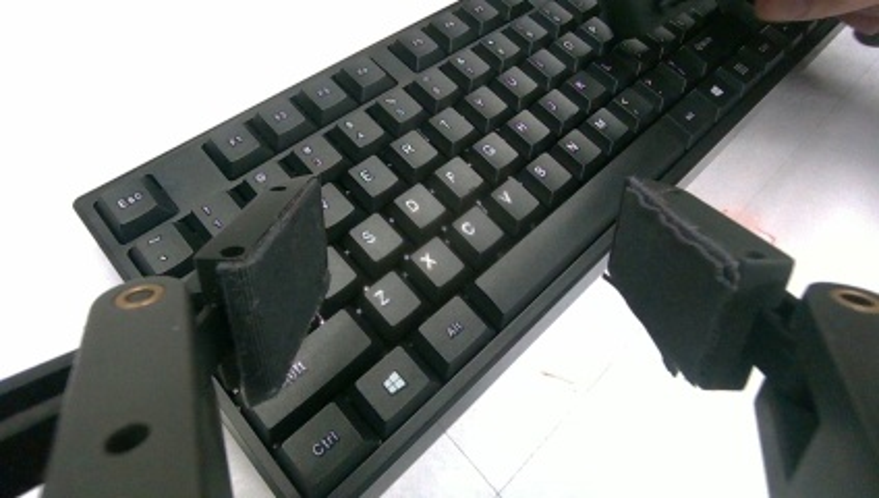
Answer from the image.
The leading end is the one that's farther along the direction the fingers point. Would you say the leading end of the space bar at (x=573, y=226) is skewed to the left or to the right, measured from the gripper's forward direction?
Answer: right
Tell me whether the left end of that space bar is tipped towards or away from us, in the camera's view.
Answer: towards
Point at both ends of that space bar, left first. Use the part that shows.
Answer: (x=483, y=314) and (x=674, y=125)
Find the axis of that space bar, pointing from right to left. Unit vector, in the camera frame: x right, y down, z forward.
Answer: x=-0.70, y=0.60, z=-0.39
